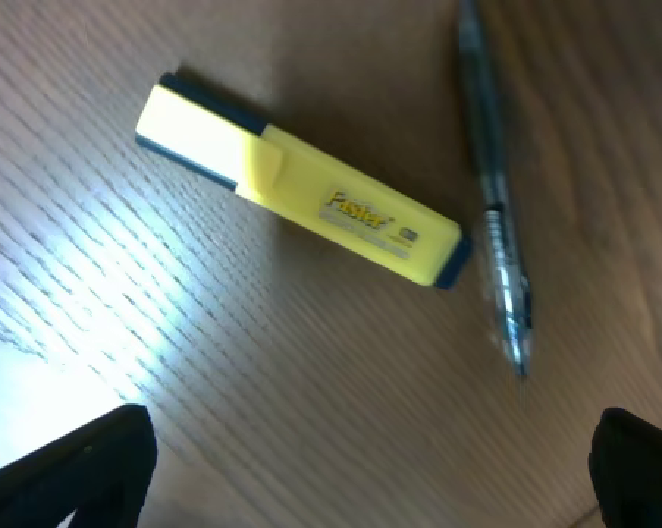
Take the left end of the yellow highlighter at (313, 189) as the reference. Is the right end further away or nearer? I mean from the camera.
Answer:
further away
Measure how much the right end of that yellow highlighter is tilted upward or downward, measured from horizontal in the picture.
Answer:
27 degrees down
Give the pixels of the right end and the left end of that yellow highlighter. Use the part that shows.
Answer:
(463, 266) and (145, 104)
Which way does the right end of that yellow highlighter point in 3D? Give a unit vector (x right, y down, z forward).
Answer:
(0.88, 0.41, 0.23)
